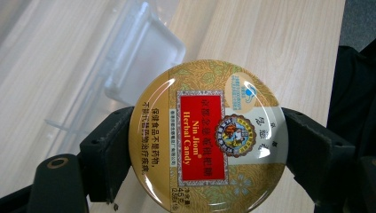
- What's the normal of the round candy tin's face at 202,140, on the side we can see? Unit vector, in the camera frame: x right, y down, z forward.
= x=0.01, y=-0.13, z=-0.99
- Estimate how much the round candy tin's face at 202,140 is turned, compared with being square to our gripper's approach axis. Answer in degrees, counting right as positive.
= 1
